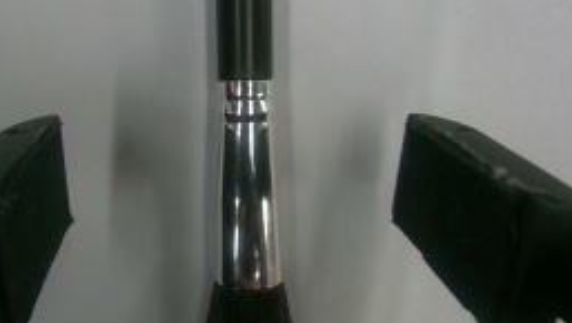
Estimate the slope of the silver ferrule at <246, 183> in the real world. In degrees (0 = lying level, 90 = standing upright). 4°
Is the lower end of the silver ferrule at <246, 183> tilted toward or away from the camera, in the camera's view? away
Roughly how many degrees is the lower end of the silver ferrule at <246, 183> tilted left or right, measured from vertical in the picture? 3° right
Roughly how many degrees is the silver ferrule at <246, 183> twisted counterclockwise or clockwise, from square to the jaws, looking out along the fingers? 4° counterclockwise
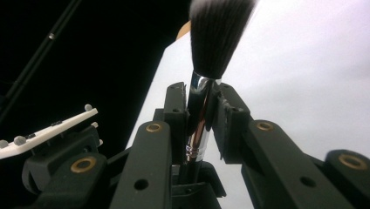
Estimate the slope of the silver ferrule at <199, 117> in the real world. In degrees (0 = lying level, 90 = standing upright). 33°
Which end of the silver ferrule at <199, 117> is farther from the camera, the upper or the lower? lower
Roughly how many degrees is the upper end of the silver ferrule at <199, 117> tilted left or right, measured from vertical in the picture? 5° right
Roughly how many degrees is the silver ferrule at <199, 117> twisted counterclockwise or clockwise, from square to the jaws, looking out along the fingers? 2° clockwise
